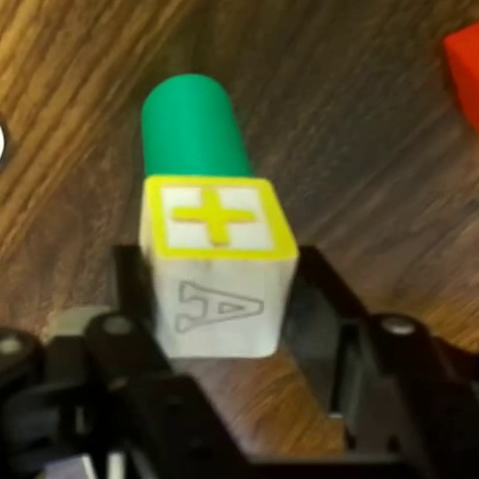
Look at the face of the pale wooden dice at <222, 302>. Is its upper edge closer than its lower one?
Yes
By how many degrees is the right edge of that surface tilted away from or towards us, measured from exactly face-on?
Away by 13 deg
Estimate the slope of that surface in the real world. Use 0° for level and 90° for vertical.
6 deg
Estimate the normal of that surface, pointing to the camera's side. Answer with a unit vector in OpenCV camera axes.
(0.20, 0.56, -0.81)
